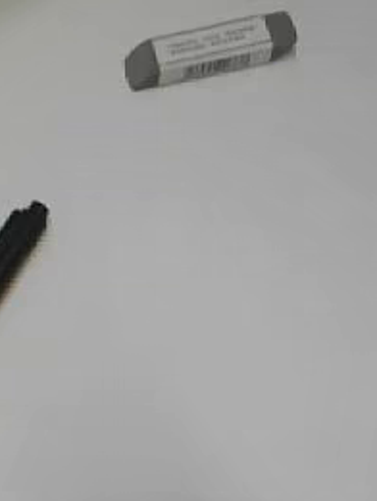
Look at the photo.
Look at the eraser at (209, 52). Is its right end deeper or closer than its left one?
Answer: Deeper.
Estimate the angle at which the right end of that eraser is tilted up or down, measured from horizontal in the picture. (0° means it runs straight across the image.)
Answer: Up by 12°.
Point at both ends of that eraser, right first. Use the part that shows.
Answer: (296, 33) and (126, 70)
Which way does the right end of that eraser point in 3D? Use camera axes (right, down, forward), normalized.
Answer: (0.96, -0.19, 0.22)
